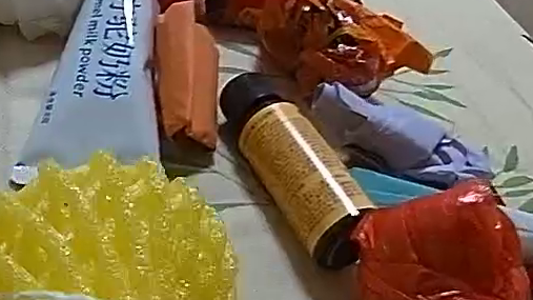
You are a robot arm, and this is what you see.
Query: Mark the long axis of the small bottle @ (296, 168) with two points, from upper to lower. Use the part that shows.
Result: (232, 79) and (356, 259)
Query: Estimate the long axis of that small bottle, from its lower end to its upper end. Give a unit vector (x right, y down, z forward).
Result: x=-0.46, y=-0.67, z=0.58
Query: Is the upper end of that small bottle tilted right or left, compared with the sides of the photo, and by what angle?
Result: left by 35°
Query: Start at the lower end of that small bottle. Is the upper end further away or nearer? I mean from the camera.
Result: further away
